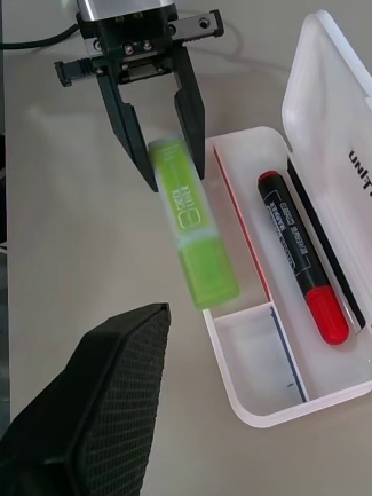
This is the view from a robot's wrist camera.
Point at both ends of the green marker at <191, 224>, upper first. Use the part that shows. <166, 138> and <216, 305>
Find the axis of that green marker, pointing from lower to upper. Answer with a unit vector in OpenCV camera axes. (-0.24, -0.84, 0.48)
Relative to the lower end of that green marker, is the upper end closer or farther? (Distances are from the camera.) farther
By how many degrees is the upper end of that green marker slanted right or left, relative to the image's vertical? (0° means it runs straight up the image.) 17° left
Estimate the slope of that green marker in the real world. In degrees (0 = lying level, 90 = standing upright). 4°
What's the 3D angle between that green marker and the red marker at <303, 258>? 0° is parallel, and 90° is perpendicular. 2°
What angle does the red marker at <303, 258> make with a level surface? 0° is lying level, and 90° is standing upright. 2°
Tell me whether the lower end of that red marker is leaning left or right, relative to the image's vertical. right
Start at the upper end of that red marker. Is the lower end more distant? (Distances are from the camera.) no
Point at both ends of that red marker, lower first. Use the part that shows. <339, 344> and <266, 172>
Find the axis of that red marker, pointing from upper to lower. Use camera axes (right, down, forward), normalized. (0.24, 0.82, -0.51)
